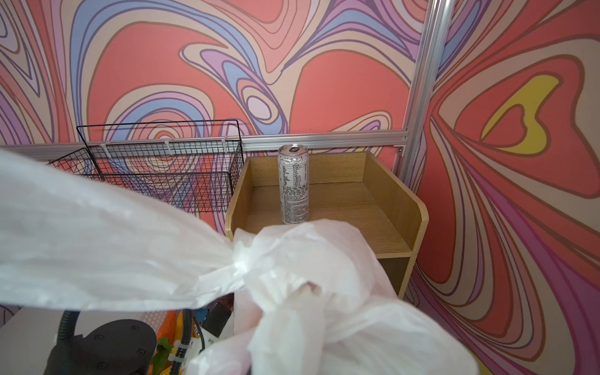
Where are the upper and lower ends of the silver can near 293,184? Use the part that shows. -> 292,144 and 295,223
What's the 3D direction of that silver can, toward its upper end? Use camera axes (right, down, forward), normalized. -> (-0.02, -0.89, -0.45)
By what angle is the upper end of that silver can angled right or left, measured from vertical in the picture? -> Left by 2°.
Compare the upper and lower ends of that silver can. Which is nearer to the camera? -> Upper.
